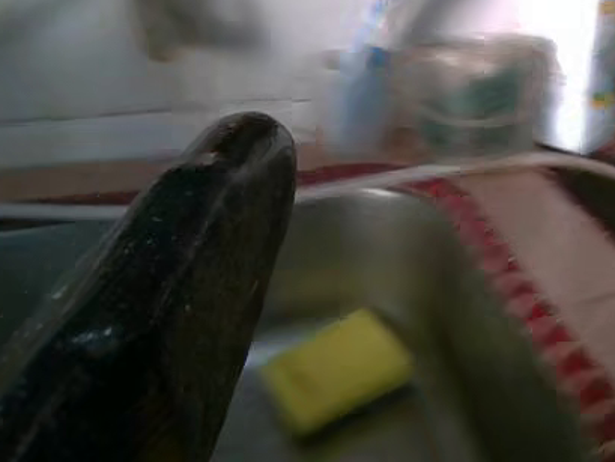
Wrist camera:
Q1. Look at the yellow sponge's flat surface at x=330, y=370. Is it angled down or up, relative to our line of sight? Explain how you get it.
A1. Normal (right, down, forward): (-0.16, -0.70, -0.69)
Result: up

